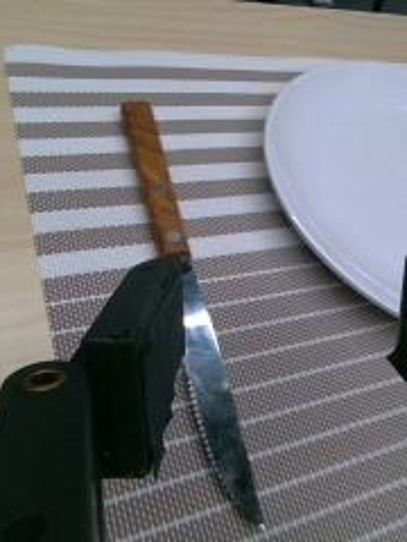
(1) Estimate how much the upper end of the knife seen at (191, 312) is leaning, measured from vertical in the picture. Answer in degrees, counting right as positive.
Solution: -15
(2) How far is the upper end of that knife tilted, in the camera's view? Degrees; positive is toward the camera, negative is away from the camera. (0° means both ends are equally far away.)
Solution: -27
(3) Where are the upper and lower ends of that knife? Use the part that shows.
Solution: (136, 100) and (249, 533)
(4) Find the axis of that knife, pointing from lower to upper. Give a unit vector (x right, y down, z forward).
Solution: [-0.24, -0.86, 0.45]
